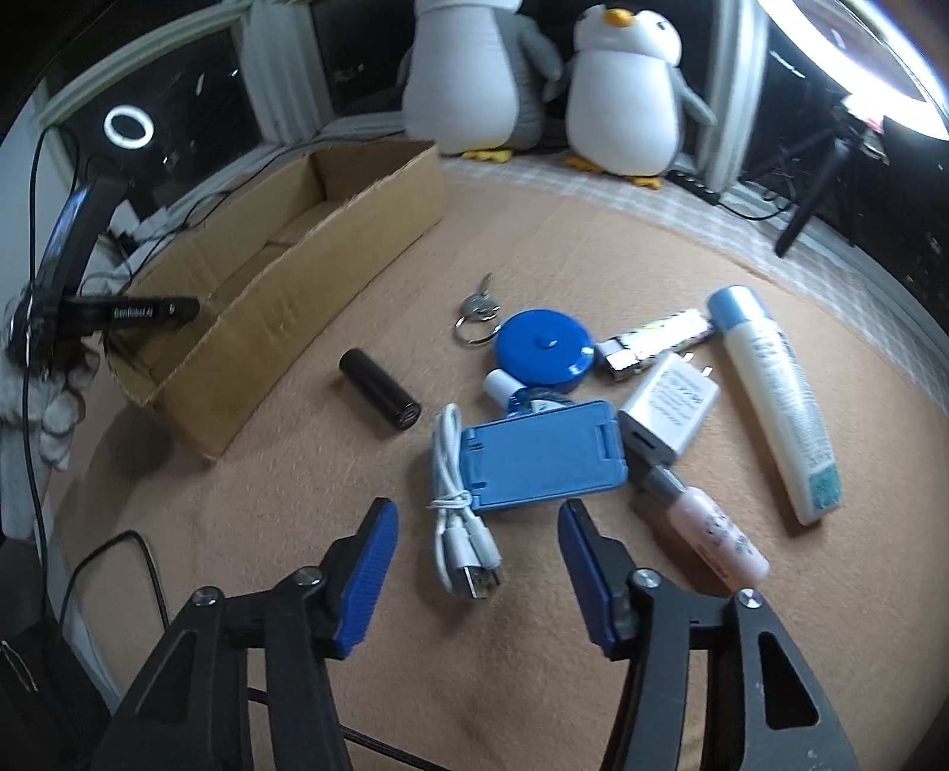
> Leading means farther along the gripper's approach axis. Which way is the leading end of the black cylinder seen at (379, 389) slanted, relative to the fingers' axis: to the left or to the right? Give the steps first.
Ends: upper (346, 352); lower (413, 425)
Axis, lower to upper (right, down, forward): (-0.68, -0.60, 0.42)
Fingers: (0.00, -0.18, 0.98)
Result: left
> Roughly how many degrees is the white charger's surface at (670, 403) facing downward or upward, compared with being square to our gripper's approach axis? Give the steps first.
Normal (right, down, forward): (-0.10, -0.55, -0.83)
Fingers: (0.00, -0.18, 0.98)
Result: up by 44 degrees
